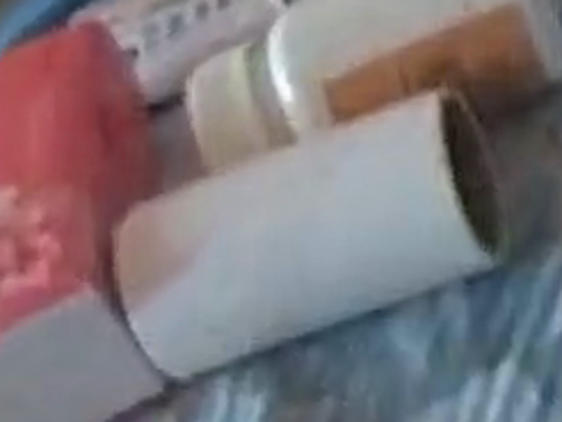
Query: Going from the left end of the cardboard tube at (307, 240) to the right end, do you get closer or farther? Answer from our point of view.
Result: Closer.
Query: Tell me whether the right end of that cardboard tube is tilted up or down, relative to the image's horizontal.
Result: Up.
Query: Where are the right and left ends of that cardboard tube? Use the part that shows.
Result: (492, 163) and (125, 320)
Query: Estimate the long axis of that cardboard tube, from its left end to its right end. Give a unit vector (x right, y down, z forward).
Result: (0.85, -0.34, -0.40)
